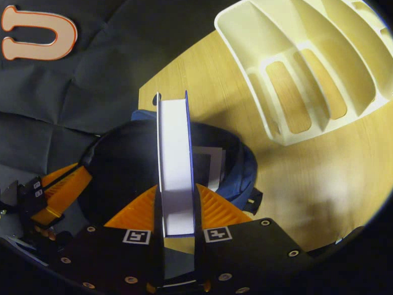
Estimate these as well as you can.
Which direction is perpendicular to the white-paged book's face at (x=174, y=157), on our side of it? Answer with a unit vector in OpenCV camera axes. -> (0.12, -0.14, -0.98)
